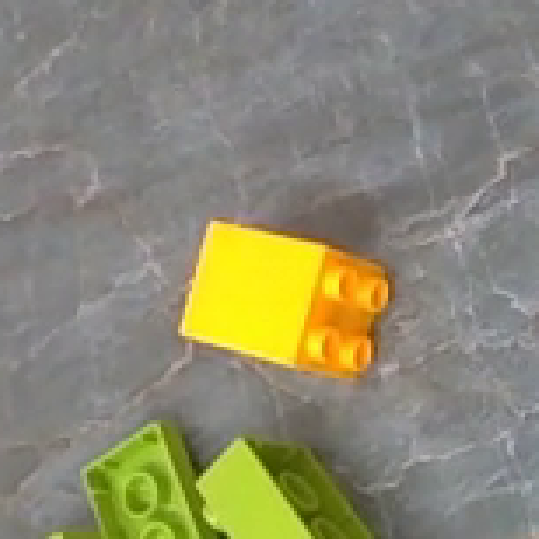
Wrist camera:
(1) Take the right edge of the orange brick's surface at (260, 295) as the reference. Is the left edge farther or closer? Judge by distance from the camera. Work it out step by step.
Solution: Normal (right, down, forward): [-0.54, -0.19, -0.82]
Result: farther
